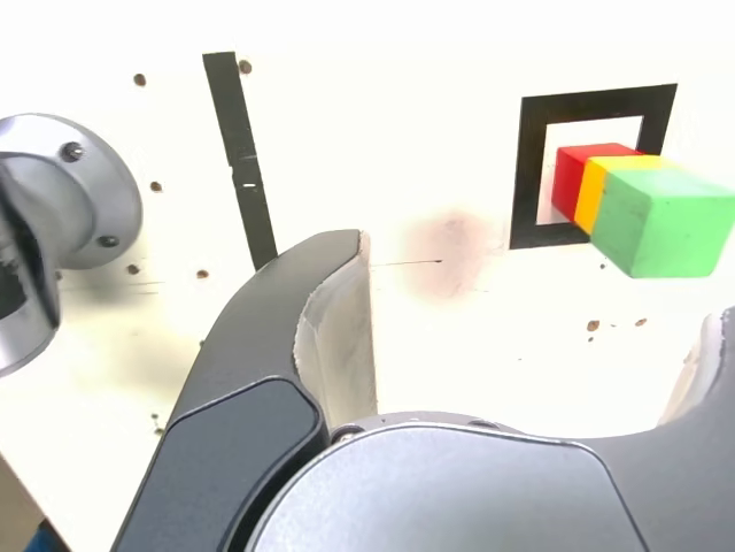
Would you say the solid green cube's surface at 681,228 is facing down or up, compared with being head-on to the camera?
Down
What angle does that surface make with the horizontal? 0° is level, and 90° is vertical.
12 degrees
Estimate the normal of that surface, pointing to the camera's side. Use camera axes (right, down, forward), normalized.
x=-0.18, y=0.51, z=-0.84
